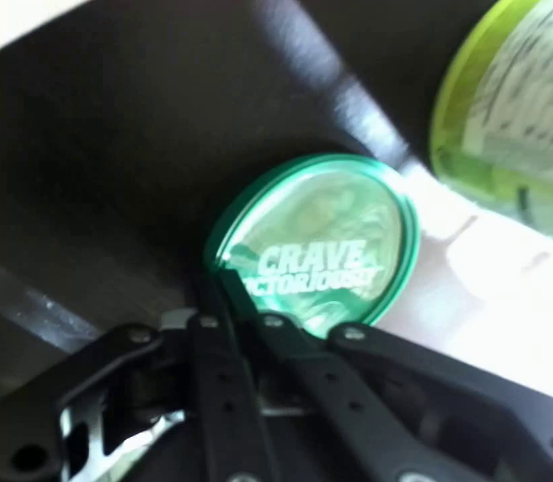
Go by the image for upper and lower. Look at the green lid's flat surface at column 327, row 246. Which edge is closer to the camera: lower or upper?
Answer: upper
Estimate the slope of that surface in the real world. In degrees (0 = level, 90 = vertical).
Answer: 3 deg
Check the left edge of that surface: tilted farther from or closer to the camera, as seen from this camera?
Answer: closer
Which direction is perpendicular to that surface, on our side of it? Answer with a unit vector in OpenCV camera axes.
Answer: (0.45, 0.39, -0.81)
